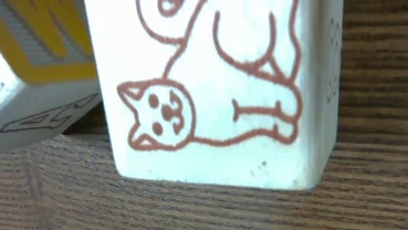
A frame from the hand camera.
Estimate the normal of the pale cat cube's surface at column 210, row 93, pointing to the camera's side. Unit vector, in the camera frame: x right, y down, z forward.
(-0.41, 0.15, -0.90)
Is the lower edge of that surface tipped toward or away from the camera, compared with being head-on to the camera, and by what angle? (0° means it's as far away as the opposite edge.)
Away by 6°
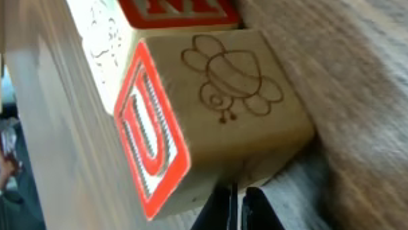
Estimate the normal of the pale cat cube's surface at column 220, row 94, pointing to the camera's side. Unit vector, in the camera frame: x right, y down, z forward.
(0.26, -0.49, -0.83)
